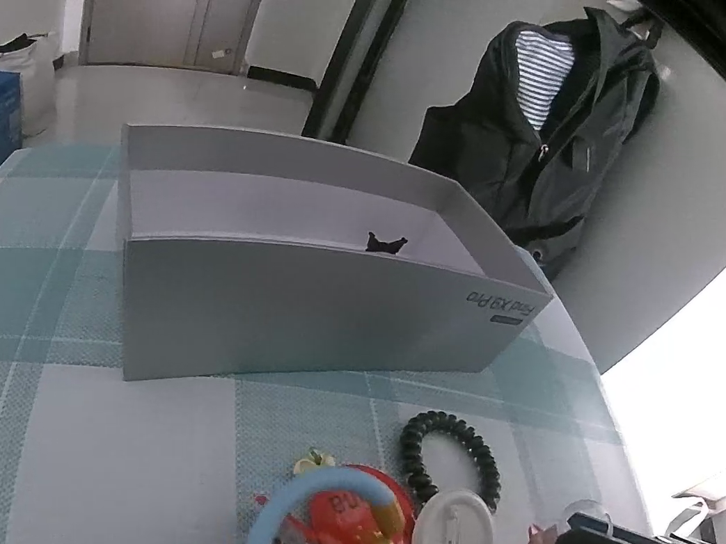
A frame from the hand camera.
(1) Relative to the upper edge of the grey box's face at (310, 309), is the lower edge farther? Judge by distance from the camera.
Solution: yes
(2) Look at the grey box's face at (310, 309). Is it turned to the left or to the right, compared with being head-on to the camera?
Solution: to the right
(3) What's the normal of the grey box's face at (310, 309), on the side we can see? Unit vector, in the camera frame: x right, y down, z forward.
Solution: (0.36, 0.66, -0.66)
